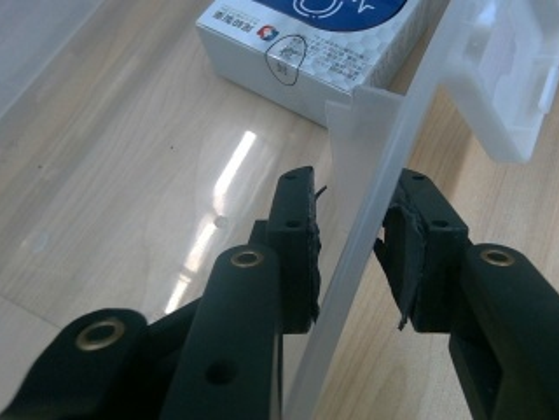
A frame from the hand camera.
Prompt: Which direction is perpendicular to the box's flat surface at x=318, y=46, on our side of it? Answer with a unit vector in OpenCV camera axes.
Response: x=-0.15, y=-0.34, z=-0.93

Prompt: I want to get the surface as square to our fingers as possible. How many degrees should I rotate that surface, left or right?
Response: Turn it right by 2°.

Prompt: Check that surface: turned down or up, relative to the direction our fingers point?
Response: Up.

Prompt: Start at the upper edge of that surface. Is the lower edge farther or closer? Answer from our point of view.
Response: Closer.

